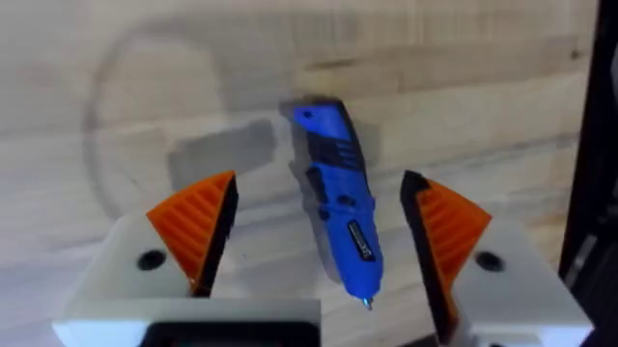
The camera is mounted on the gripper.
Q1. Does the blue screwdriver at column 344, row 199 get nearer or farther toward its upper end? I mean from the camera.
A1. Nearer

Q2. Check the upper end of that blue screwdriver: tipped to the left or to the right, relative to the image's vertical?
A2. Left

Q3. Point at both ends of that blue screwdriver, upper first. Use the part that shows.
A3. column 320, row 97 and column 371, row 308

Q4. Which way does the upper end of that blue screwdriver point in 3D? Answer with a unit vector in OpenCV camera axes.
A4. x=-0.25, y=-0.93, z=-0.27

